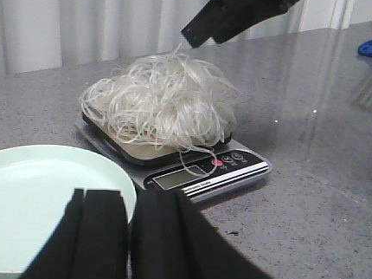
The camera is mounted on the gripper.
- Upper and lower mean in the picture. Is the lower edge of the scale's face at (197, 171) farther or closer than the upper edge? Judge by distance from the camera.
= Closer
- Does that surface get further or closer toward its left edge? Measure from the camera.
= Closer
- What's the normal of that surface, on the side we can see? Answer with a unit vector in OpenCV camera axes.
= x=0.11, y=-0.87, z=-0.47
